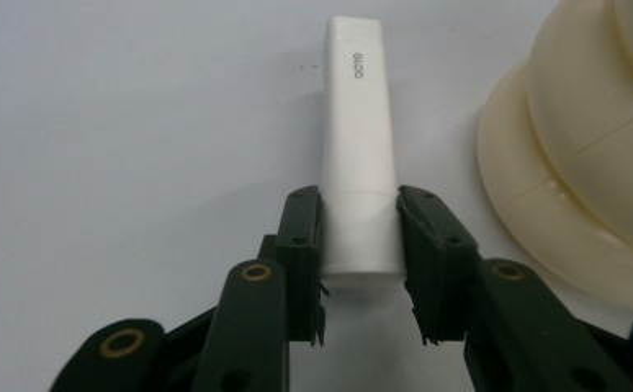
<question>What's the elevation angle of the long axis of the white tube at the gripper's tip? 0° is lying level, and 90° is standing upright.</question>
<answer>4°</answer>
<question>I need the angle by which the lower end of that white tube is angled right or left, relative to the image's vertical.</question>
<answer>3° right</answer>
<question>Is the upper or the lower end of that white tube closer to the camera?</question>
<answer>Lower</answer>
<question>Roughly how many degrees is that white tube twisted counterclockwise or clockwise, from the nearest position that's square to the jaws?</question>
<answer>0°</answer>
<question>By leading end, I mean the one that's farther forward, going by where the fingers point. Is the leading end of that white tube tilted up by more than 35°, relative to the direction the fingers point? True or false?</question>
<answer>True</answer>
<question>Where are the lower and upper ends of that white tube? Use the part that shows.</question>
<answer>364,286 and 352,15</answer>
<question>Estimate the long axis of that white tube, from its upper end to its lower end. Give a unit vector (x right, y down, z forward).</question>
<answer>x=0.00, y=0.94, z=-0.33</answer>
